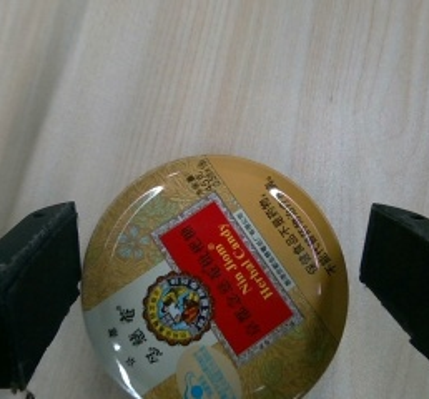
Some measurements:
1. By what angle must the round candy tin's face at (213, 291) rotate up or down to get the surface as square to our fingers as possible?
turn it 28 degrees down
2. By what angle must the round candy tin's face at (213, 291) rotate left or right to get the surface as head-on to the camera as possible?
turn it 5 degrees left
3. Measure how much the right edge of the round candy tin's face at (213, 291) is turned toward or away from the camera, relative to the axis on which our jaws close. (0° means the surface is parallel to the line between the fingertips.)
1 degree away
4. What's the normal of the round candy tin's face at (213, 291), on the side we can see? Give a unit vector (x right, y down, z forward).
(0.09, -0.19, -0.98)
